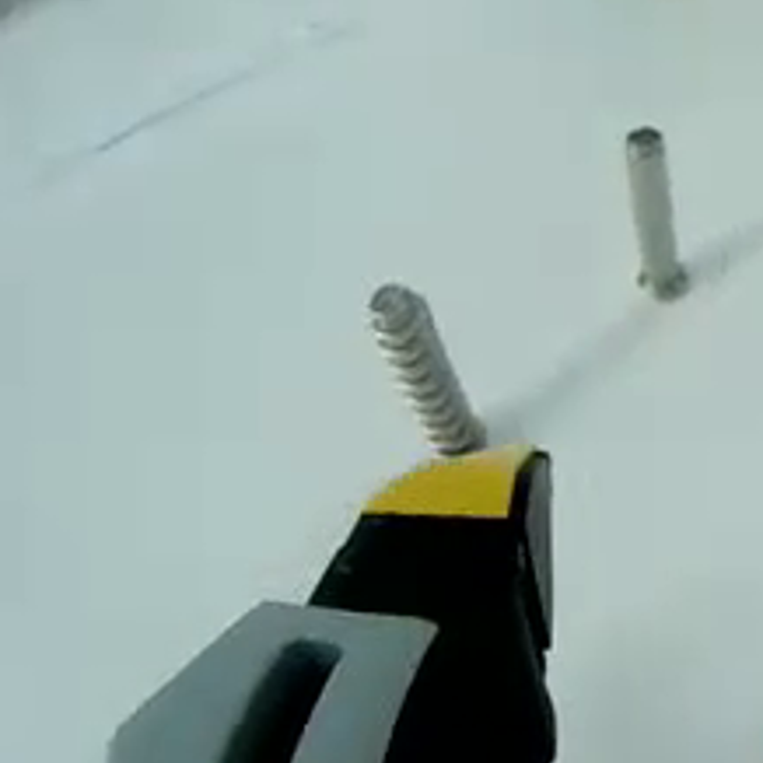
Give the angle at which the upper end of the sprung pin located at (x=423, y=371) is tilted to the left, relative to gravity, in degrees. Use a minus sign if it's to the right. 0
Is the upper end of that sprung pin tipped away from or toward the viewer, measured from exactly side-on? Toward the viewer
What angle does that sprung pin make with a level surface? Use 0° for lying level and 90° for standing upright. 89 degrees
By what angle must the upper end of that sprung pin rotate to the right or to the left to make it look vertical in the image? Turn it to the right by 25 degrees
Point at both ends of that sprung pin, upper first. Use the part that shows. (x=385, y=284) and (x=466, y=457)
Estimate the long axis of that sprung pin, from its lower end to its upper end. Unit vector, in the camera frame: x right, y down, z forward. x=-0.34, y=-0.65, z=-0.68
